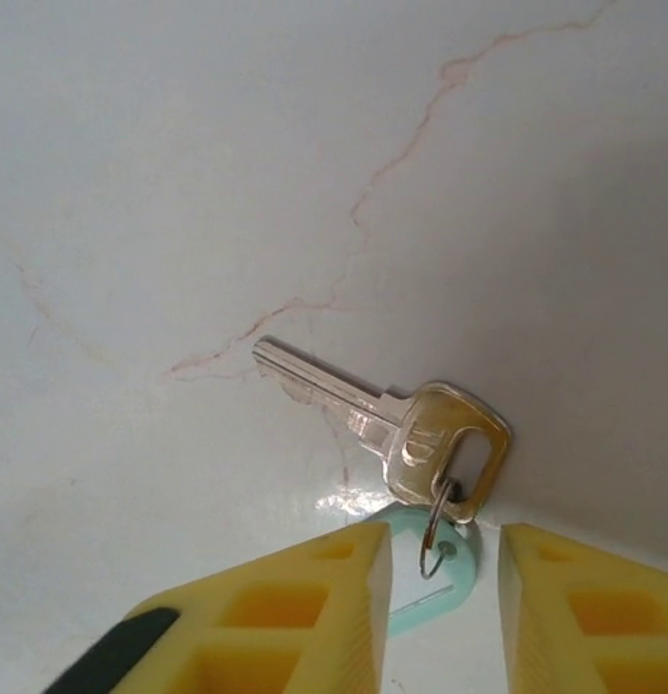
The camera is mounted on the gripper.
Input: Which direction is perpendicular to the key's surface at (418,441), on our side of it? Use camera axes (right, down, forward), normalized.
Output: (-0.50, 0.22, -0.84)
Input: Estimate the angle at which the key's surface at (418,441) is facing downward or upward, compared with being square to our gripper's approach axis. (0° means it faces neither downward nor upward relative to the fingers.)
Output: 13° up.
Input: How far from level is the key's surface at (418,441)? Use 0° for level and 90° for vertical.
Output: 2°.
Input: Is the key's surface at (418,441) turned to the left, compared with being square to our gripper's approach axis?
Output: Yes.
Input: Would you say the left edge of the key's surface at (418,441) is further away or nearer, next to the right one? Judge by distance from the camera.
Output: Further away.
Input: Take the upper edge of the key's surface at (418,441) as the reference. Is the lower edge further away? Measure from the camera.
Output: Yes.
